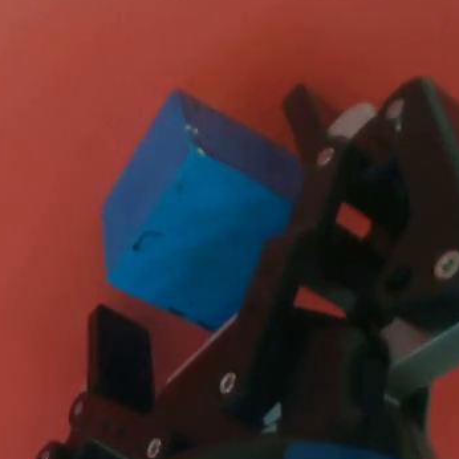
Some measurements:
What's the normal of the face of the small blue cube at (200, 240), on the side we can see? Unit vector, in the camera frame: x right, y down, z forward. (0.08, 0.51, -0.86)
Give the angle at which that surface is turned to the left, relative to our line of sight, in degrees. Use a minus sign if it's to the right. -3
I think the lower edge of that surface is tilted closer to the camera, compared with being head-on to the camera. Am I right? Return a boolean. False
